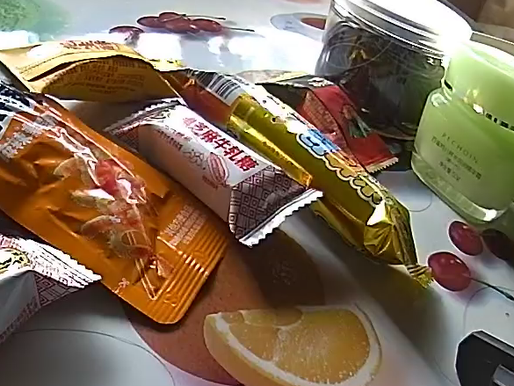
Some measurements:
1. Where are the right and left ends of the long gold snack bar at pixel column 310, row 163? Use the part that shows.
column 431, row 276 and column 178, row 62
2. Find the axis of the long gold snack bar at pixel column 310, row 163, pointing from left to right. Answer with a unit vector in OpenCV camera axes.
(0.67, 0.60, -0.45)
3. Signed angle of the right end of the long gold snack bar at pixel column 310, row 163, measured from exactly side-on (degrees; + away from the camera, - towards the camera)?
-27
